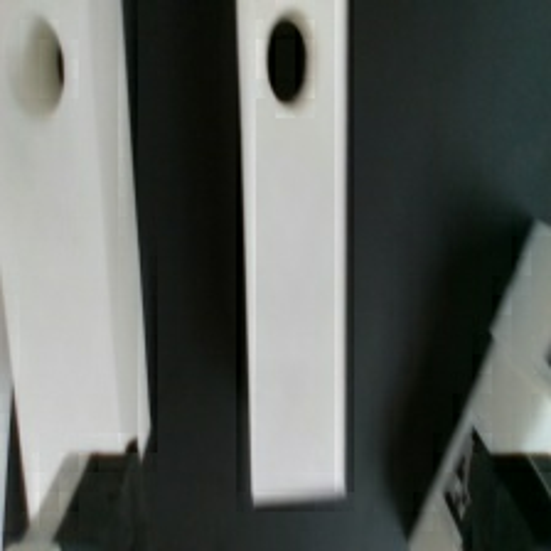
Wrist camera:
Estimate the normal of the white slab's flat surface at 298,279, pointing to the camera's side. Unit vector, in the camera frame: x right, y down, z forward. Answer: (0.07, 0.23, -0.97)
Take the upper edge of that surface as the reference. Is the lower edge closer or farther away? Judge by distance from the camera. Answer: farther away
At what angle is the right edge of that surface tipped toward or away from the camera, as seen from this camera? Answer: away by 8°
